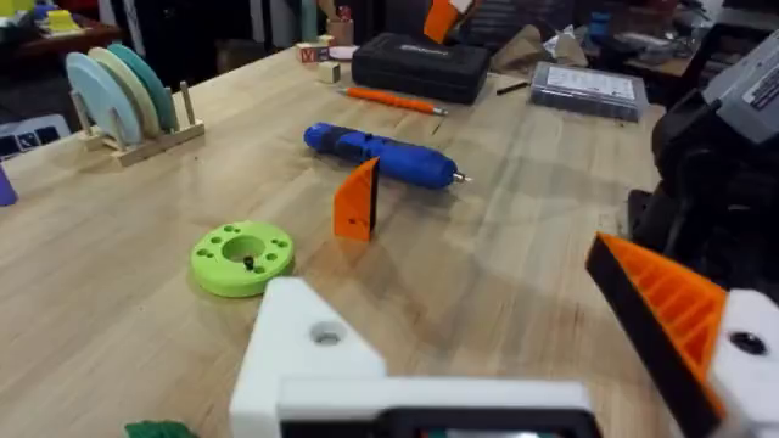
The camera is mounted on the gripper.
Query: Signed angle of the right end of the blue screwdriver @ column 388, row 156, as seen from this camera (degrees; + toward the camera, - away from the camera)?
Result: 25
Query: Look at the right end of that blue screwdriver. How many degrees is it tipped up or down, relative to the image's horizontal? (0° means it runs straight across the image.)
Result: 17° down
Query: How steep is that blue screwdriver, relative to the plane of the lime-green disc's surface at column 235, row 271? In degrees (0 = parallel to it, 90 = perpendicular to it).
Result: 1°
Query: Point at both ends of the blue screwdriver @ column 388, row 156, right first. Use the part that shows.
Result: column 469, row 182 and column 305, row 130
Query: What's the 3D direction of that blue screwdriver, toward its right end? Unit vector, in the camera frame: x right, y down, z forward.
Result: x=0.87, y=0.32, z=-0.36
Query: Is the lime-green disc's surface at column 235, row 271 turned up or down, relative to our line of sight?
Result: Up
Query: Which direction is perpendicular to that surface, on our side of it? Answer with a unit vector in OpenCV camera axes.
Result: x=0.07, y=-0.81, z=-0.59
